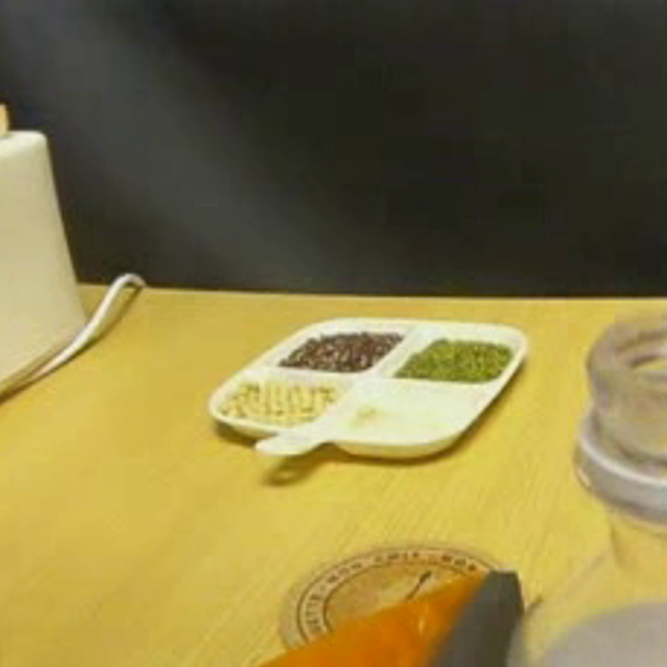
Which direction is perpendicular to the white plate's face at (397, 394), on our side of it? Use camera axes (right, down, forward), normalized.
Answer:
(-0.17, -0.91, -0.38)
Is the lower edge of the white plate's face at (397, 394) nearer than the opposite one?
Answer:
yes
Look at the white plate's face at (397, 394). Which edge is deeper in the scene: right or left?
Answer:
left
